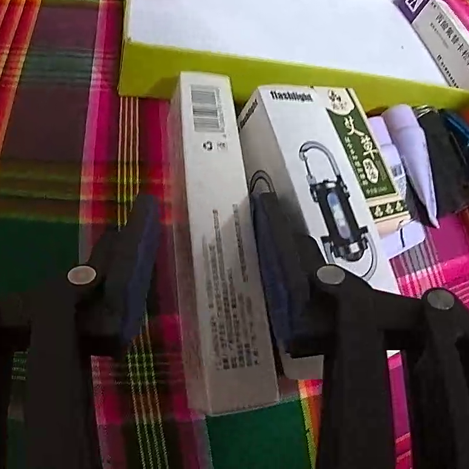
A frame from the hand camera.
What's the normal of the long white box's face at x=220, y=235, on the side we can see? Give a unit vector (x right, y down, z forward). (0.27, -0.36, -0.89)
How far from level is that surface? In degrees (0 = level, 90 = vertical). 2°
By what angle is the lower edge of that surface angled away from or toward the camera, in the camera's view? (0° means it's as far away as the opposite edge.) 21° toward the camera
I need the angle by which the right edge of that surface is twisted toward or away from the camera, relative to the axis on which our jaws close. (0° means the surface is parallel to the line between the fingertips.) 11° away from the camera
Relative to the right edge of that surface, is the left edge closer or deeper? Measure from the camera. closer
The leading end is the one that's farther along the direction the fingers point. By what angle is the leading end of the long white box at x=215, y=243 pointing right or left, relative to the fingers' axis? 5° left
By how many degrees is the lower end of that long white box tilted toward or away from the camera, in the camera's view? 24° toward the camera
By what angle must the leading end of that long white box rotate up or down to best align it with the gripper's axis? turn it 34° down
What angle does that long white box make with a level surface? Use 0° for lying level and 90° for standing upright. 2°
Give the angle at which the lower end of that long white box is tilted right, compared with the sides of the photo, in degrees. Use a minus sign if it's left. 6
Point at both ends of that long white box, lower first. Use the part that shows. x=233, y=413 and x=199, y=70
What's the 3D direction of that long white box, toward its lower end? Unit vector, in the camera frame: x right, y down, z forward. (0.12, 0.93, -0.34)
